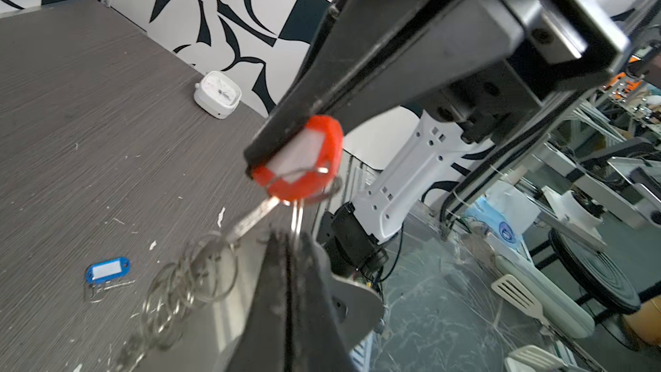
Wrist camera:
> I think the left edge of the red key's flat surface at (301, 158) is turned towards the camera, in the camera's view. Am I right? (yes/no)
No.
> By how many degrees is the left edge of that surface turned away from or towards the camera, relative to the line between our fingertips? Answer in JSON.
{"direction": "away", "degrees": 38}
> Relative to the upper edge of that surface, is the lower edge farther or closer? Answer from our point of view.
Closer.
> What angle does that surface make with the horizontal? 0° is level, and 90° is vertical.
66 degrees.
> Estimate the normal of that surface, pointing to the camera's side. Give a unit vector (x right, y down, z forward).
x=-0.53, y=-0.32, z=-0.79
